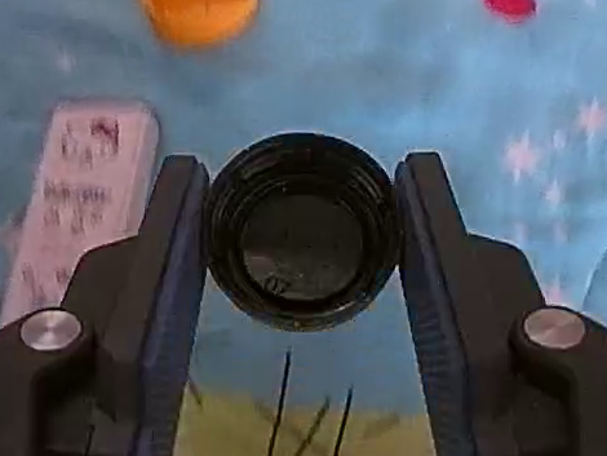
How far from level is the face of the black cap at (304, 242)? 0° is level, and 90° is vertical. 24 deg
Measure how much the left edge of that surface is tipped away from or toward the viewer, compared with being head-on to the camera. away from the viewer by 6 deg
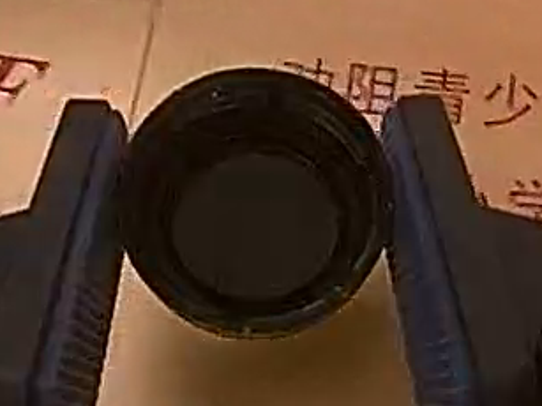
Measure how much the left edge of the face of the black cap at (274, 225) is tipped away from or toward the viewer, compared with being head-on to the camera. away from the viewer by 6 deg
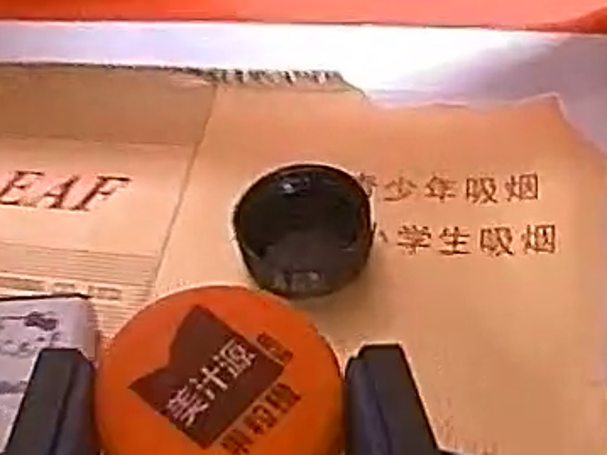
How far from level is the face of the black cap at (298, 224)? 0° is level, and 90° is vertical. 6 deg
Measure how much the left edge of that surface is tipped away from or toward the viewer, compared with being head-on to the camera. away from the viewer by 10 deg
